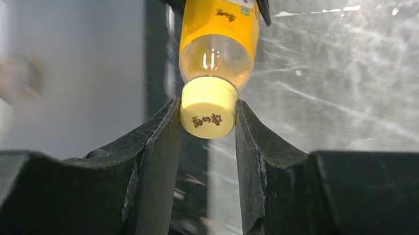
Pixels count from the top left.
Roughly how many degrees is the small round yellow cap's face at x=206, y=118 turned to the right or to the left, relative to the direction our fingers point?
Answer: Left by 2°
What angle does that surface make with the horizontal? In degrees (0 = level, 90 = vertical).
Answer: 35°
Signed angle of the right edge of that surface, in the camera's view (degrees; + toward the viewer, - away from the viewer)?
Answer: 6
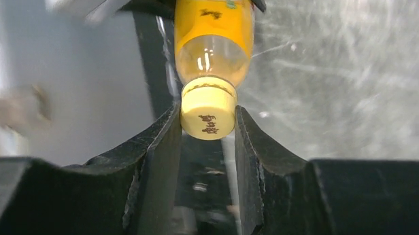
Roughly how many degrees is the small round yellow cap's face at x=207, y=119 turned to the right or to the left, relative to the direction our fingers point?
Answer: Right by 2°
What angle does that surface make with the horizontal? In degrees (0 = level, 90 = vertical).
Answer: 39°
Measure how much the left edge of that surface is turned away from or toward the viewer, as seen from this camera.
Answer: 0°
